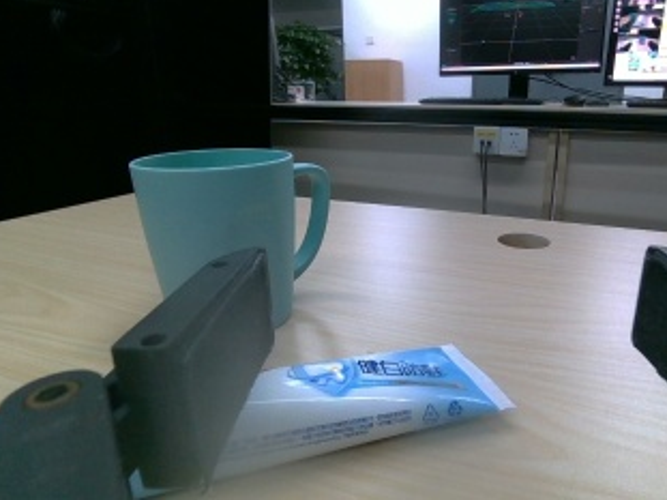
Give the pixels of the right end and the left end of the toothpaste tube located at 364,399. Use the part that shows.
503,367 and 211,434
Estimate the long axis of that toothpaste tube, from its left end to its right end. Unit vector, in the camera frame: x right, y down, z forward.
[0.94, -0.05, 0.34]
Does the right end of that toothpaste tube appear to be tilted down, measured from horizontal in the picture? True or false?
false
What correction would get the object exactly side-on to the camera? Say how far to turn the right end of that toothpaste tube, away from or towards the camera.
turn it 23° towards the camera
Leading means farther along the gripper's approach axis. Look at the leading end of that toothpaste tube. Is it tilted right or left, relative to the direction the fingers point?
right
